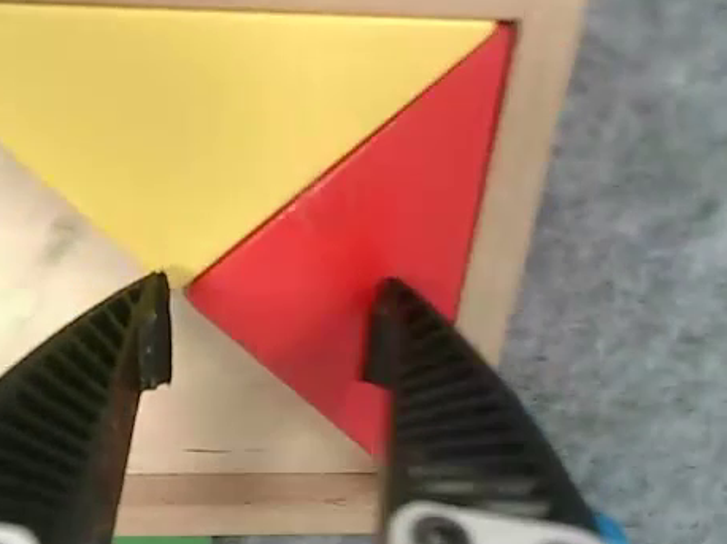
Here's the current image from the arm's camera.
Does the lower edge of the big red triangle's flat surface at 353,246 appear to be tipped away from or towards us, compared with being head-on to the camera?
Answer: Away from us.
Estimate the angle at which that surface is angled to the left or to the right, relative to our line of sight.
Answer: 18° to the right.
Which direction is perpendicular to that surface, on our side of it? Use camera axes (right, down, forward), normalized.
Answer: (0.28, 0.53, -0.80)
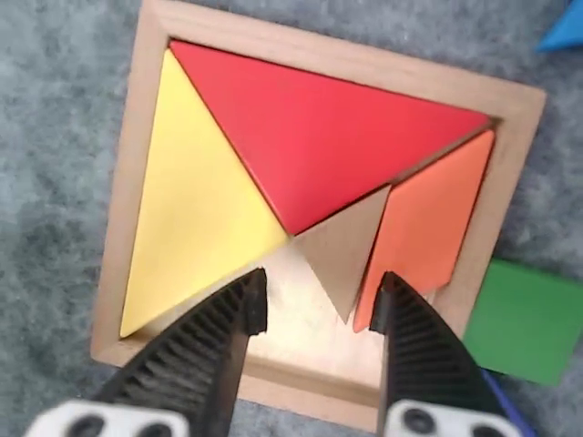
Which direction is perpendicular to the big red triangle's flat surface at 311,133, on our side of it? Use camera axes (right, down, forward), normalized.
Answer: (-0.08, 0.20, -0.98)
